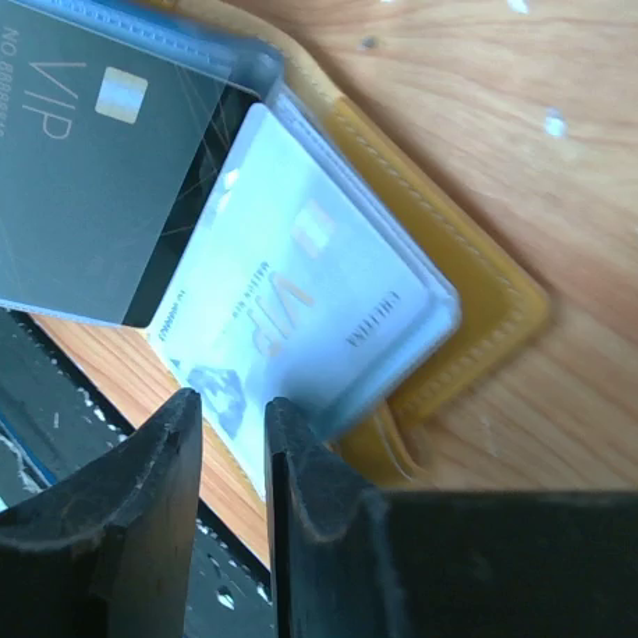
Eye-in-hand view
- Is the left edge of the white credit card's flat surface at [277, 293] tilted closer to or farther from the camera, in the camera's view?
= farther
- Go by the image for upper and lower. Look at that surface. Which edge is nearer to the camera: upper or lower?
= upper
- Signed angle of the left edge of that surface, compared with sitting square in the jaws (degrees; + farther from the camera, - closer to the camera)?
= 46
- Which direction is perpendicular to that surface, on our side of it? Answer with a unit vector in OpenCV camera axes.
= [-0.66, 0.30, -0.69]
